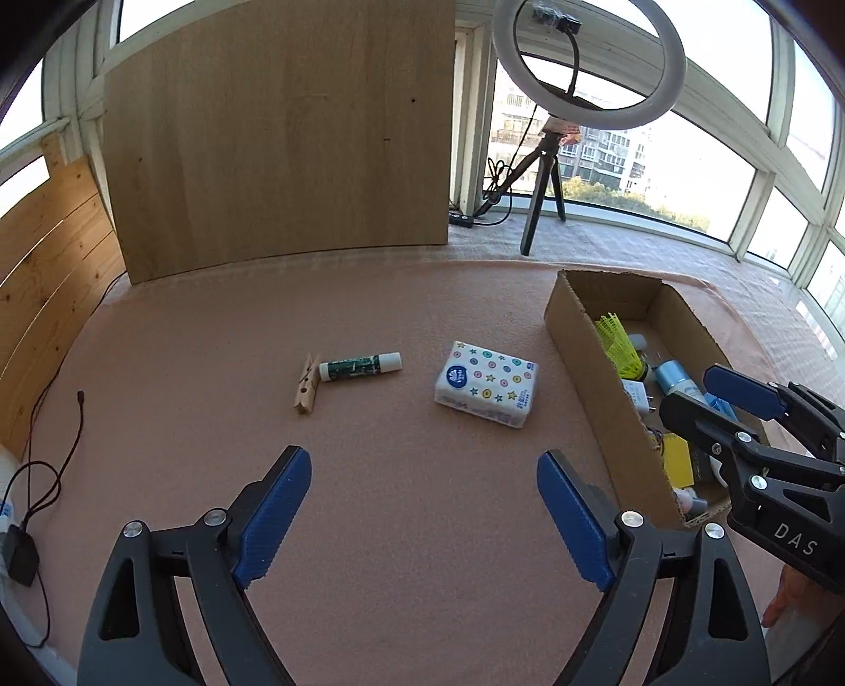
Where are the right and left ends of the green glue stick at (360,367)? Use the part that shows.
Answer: (401,361) and (319,373)
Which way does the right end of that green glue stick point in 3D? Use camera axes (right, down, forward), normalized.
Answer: (0.97, -0.14, 0.19)
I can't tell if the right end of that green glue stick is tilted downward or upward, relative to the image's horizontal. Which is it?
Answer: Up
